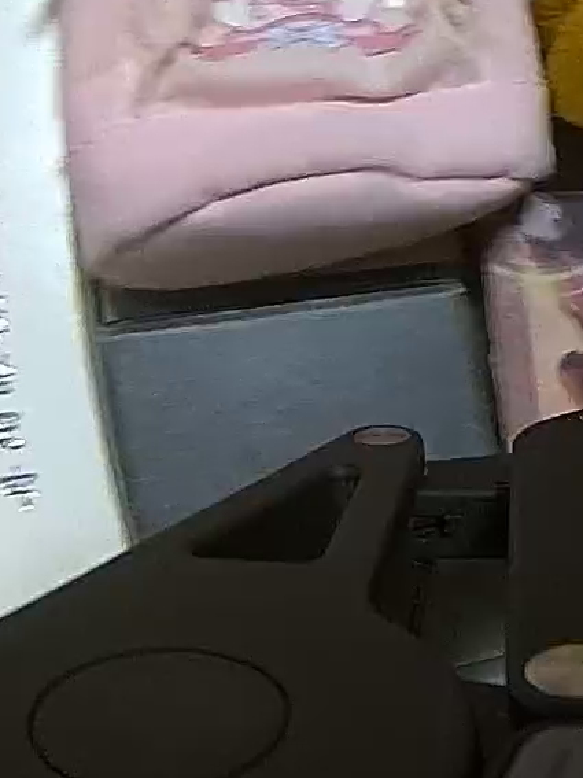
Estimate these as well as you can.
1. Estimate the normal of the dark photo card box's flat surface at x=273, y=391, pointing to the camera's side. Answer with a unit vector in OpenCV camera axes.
x=0.01, y=-0.03, z=-1.00
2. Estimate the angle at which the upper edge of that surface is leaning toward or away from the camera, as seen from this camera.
2 deg away
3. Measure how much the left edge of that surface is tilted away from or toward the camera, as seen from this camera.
1 deg away
